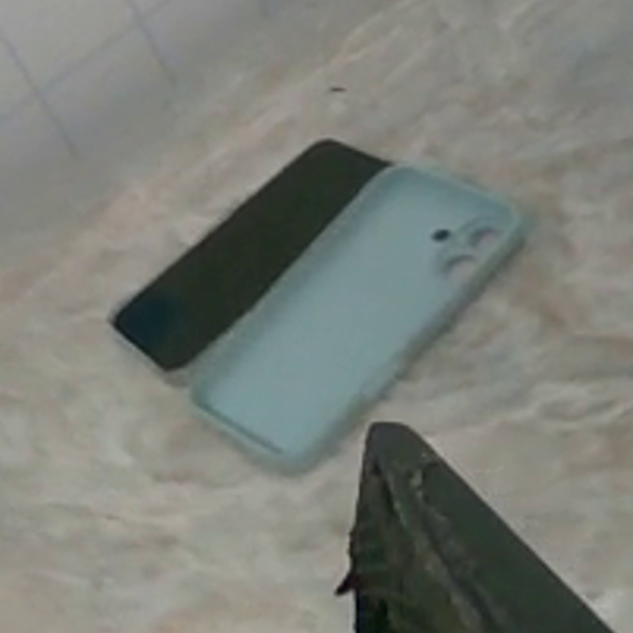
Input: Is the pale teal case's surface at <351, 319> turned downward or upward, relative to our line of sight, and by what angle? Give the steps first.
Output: Normal (right, down, forward): x=-0.35, y=-0.66, z=-0.66
Result: up by 45°
